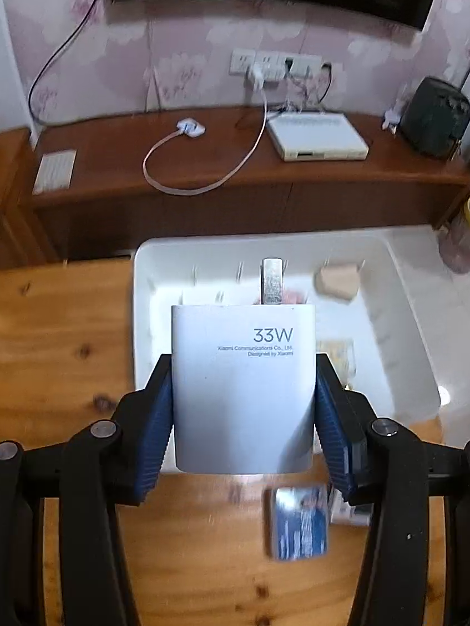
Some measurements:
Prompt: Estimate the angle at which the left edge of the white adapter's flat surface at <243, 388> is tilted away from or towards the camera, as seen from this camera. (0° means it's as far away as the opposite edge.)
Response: 0°

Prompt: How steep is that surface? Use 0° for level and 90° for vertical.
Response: 27°

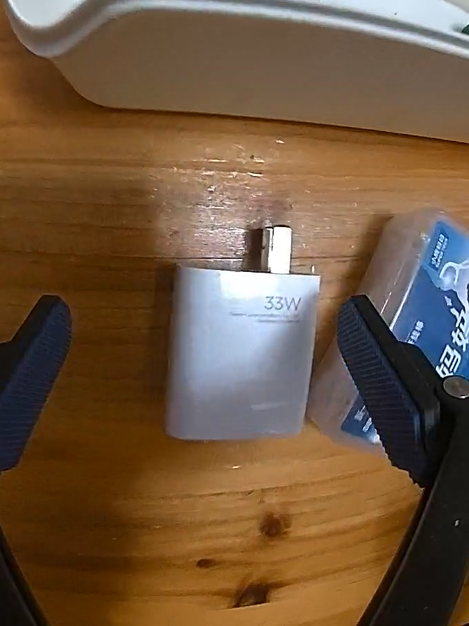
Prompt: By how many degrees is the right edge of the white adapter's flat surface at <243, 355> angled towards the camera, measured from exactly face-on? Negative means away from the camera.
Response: -14

